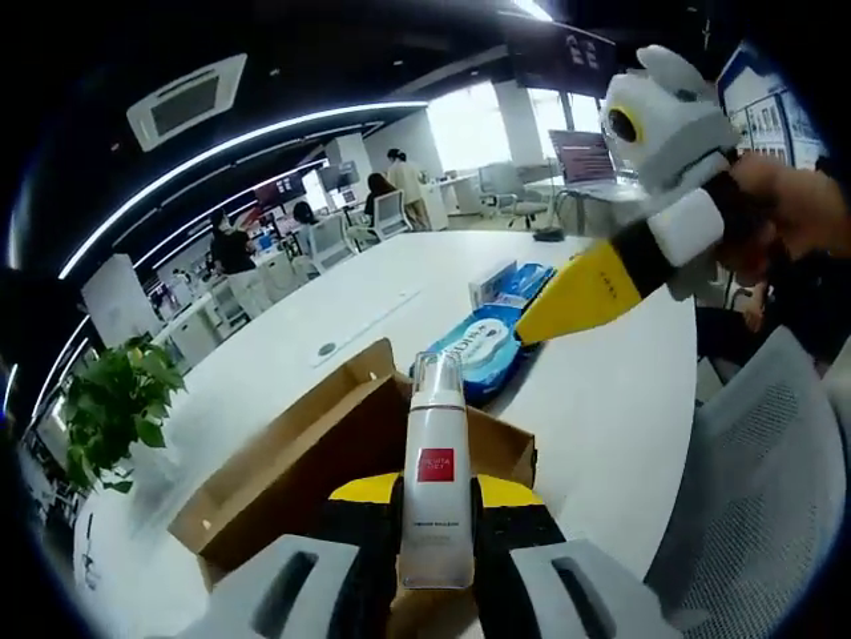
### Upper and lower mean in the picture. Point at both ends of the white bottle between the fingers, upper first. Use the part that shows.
(437,352) and (437,588)

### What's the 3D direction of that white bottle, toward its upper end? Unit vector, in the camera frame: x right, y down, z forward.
(0.03, -0.69, 0.72)

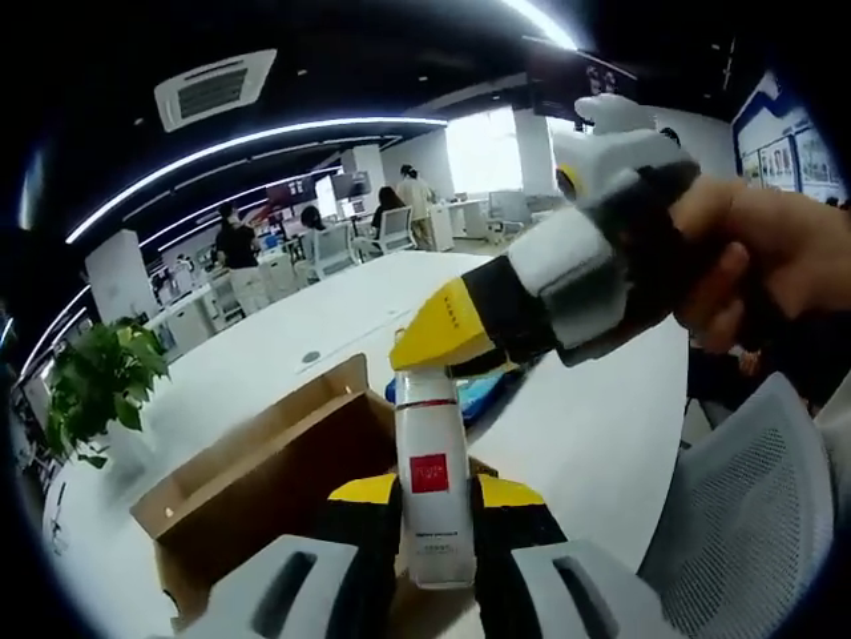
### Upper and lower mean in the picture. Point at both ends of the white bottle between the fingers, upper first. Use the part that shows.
(424,368) and (444,589)

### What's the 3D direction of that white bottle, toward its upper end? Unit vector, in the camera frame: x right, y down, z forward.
(-0.07, -0.84, 0.54)

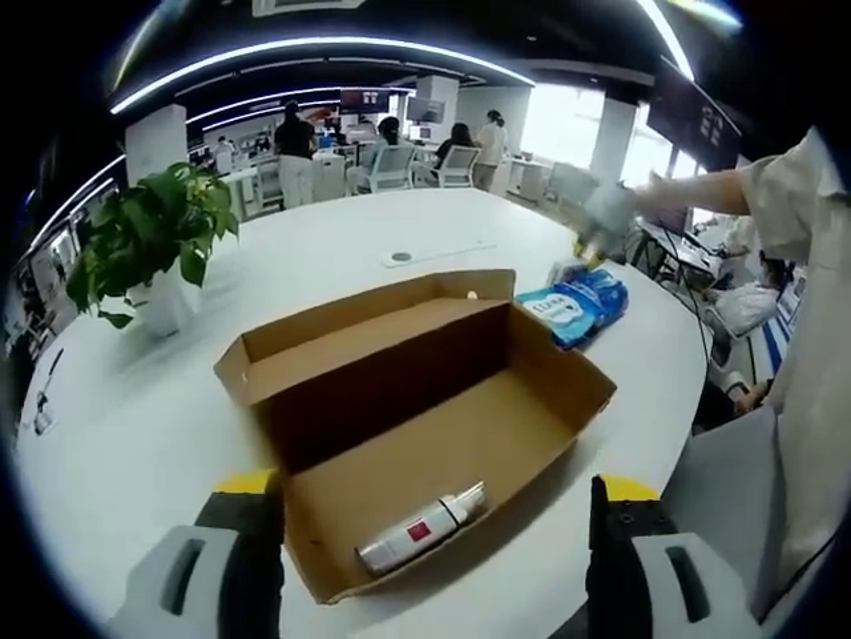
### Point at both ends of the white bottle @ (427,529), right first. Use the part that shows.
(487,488) and (364,563)

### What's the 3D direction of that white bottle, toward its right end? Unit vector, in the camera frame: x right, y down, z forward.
(0.83, -0.27, 0.49)

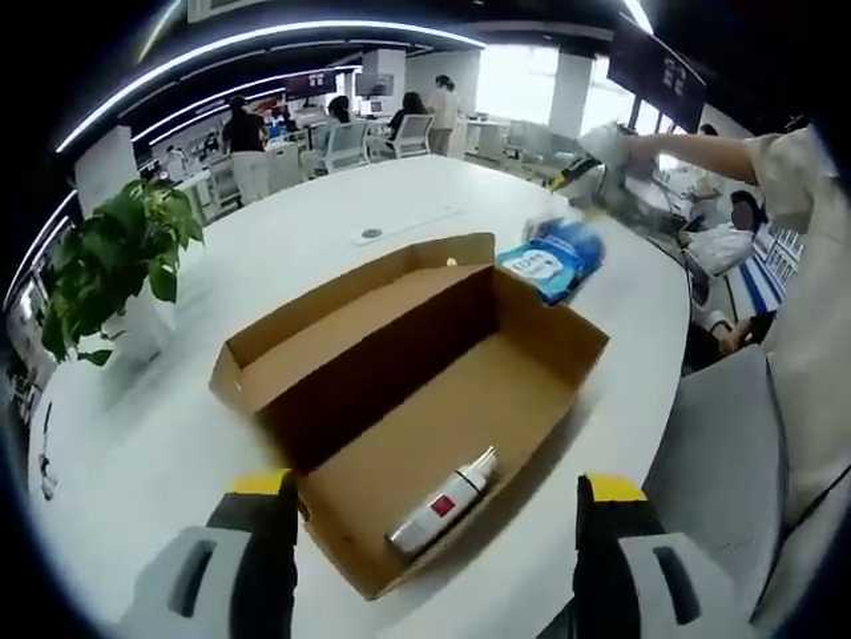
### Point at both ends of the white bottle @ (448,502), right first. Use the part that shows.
(496,451) and (397,549)

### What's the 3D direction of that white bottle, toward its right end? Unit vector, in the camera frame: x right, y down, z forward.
(0.71, -0.47, 0.53)

